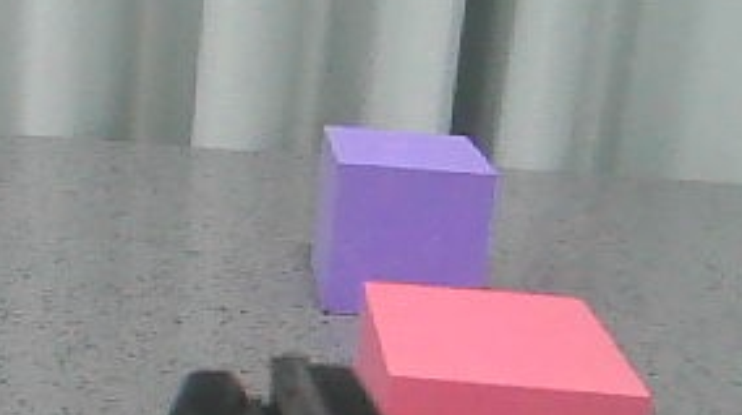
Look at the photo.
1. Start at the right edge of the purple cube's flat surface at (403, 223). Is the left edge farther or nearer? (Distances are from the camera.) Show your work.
Normal (right, down, forward): [0.12, 0.31, -0.94]
Result: Nearer
